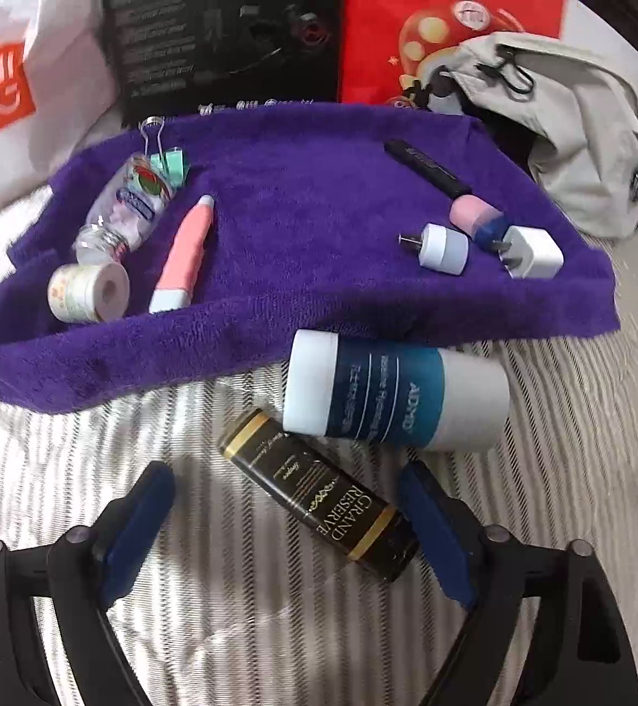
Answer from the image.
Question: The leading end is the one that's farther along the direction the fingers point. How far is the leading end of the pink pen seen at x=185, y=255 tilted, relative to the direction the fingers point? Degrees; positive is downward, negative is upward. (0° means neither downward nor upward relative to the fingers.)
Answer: -49

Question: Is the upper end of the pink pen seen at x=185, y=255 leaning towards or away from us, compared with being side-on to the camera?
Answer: Away

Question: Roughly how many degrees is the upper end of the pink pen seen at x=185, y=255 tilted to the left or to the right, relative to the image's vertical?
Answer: Right by 18°

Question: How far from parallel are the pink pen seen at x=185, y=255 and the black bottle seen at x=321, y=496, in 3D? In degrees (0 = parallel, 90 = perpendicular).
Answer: 51°

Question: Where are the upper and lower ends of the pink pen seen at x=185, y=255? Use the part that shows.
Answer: x=207, y=195 and x=167, y=317

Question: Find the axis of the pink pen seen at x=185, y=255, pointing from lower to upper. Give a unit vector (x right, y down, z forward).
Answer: x=-0.01, y=-0.87, z=0.50

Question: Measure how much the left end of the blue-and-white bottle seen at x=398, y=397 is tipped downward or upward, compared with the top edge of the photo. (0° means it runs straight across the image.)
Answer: Up by 8°

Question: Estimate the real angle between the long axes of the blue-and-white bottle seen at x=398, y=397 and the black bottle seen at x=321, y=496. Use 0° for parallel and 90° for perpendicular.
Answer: 31°

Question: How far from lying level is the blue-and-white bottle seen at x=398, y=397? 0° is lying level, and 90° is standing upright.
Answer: 0°

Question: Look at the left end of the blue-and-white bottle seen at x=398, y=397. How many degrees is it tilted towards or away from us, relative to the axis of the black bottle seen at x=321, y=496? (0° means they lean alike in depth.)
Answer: Towards by 14°

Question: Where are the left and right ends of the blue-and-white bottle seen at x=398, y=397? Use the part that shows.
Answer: x=285, y=380 and x=509, y=413

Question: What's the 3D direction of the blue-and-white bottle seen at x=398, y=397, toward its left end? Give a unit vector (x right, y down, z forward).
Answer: x=-0.99, y=-0.14, z=0.02

